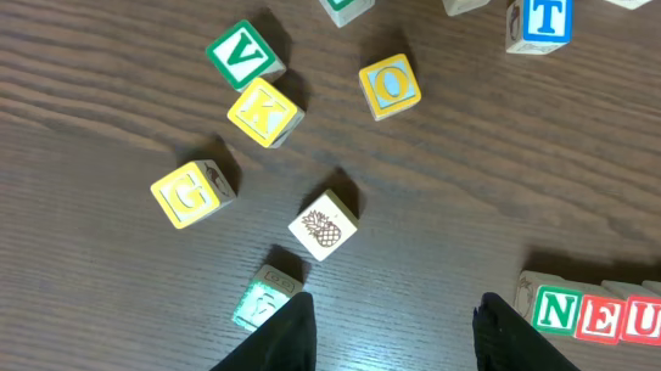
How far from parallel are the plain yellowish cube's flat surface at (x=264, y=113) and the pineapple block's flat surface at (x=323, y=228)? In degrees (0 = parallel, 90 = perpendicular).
1 degree

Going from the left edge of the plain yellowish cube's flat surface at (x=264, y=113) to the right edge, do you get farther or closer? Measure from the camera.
closer

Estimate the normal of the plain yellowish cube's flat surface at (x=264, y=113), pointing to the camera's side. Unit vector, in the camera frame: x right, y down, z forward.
[-0.08, 0.10, -0.99]

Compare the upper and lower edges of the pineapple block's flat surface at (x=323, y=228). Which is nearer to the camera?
upper

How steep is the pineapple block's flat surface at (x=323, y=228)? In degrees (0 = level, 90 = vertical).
0 degrees

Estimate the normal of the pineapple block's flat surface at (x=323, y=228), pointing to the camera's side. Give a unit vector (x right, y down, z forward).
[-0.08, 0.08, -0.99]

